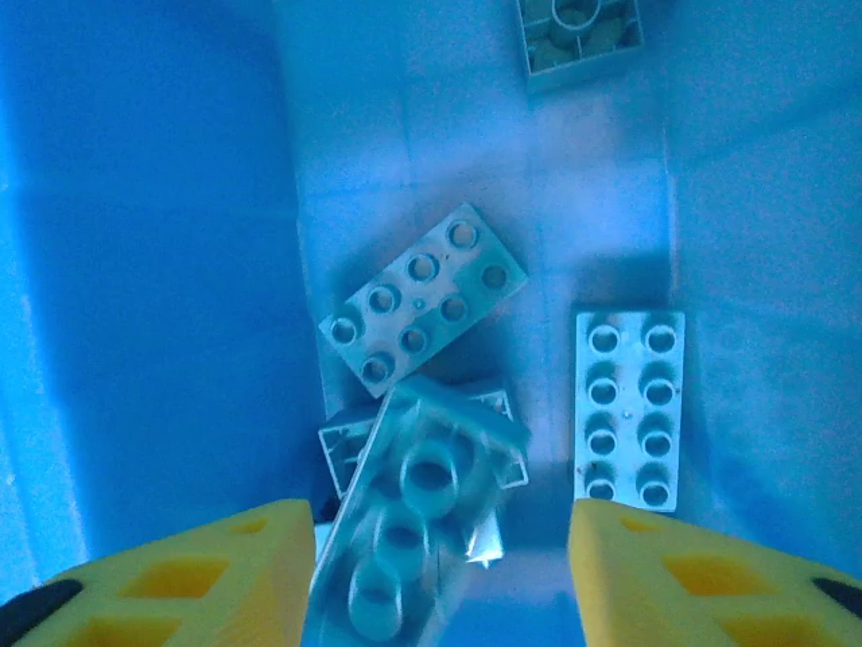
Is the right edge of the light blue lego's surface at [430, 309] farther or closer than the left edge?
Closer

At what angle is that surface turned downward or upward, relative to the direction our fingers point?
Upward by 14 degrees

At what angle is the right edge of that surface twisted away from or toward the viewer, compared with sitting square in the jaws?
Toward the viewer by 8 degrees

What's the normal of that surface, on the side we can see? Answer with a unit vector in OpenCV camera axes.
x=-0.15, y=0.20, z=-0.97

